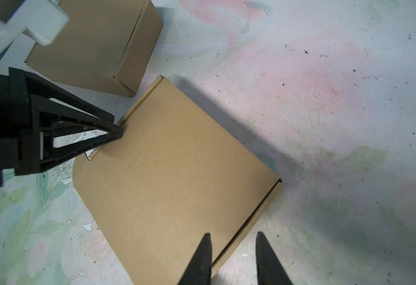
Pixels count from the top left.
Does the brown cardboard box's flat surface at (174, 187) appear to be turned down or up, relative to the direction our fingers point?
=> up
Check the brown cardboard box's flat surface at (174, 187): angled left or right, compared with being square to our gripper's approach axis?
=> left
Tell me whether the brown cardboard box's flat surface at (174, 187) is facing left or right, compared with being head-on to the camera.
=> left
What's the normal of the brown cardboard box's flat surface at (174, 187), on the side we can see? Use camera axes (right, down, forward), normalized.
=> x=-0.28, y=-0.28, z=-0.92
